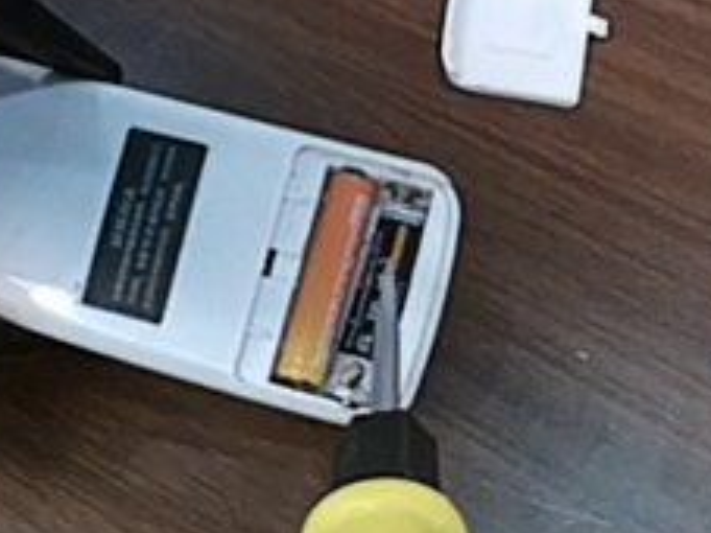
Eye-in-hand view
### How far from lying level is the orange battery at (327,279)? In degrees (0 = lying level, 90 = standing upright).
17°

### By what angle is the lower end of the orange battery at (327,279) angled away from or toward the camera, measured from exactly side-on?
toward the camera by 3°

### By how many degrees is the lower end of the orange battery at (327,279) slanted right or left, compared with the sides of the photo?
left by 16°

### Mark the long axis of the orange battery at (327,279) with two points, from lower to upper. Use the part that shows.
(295,386) and (358,172)

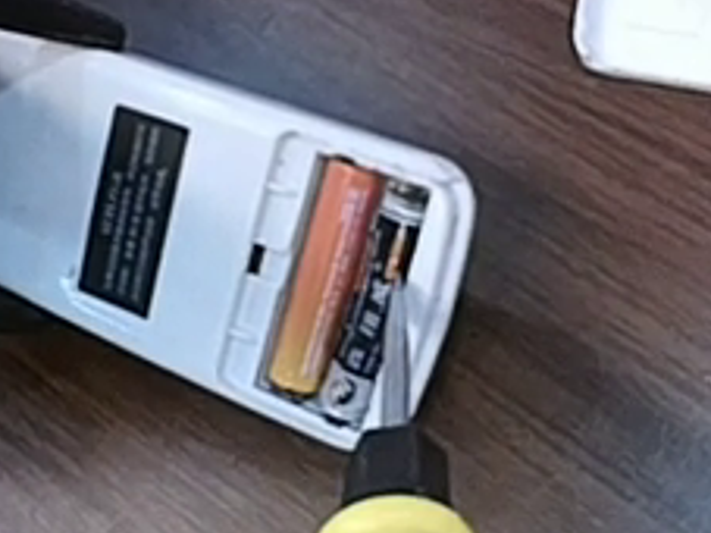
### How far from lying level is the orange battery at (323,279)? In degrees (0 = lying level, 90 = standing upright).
27°

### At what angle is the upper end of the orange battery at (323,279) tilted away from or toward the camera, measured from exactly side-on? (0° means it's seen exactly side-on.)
toward the camera by 15°

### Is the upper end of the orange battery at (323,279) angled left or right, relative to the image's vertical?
right

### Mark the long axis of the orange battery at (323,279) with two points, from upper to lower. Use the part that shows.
(357,164) and (289,394)

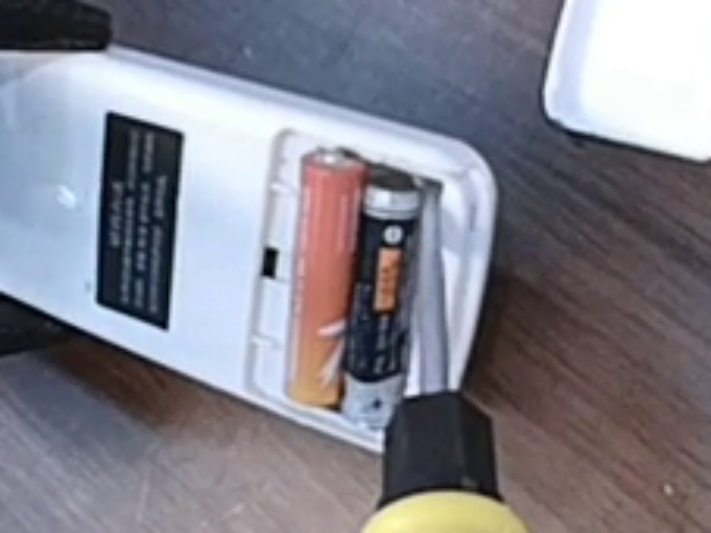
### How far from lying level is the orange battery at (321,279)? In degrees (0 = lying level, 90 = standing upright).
27°

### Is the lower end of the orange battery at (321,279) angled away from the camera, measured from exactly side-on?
yes

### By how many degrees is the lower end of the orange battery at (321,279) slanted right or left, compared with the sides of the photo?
left by 6°

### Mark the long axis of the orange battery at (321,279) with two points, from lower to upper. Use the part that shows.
(309,406) and (335,151)

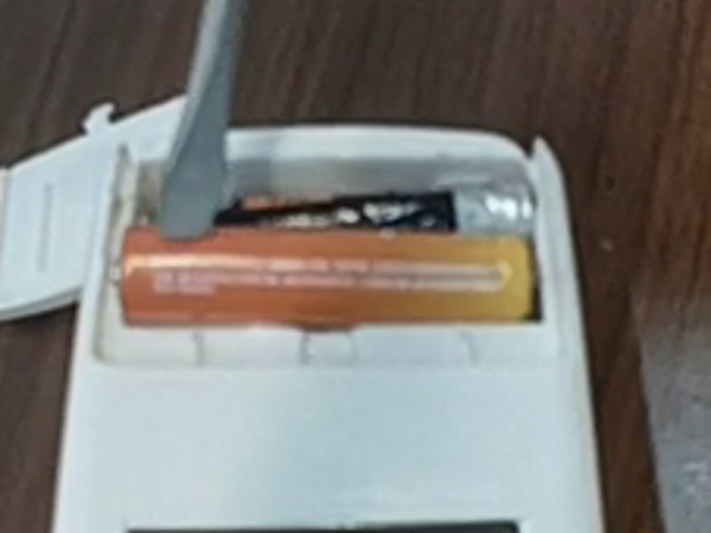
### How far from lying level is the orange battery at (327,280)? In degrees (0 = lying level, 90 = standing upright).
30°

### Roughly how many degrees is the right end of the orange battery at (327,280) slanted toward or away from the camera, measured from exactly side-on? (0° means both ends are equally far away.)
away from the camera by 2°

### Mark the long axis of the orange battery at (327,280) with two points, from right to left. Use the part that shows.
(533,276) and (120,284)

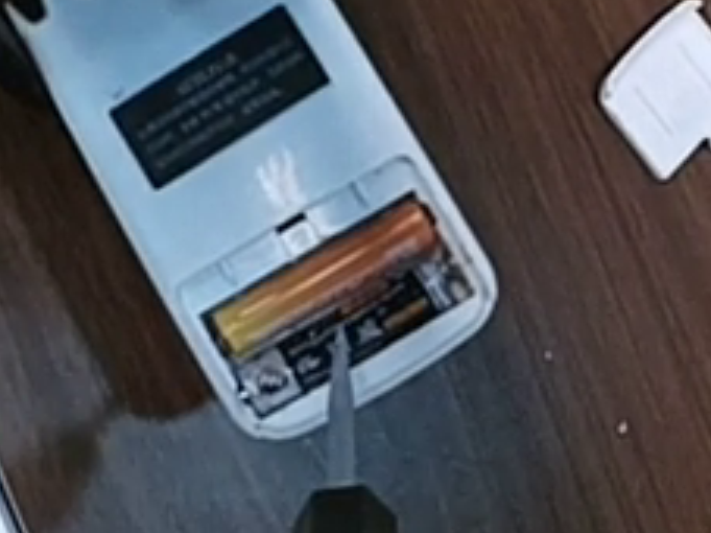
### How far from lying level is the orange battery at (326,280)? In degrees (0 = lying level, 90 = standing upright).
20°

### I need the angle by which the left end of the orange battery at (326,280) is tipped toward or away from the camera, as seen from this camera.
away from the camera by 2°

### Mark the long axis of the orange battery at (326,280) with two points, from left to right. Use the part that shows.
(219,341) and (432,218)

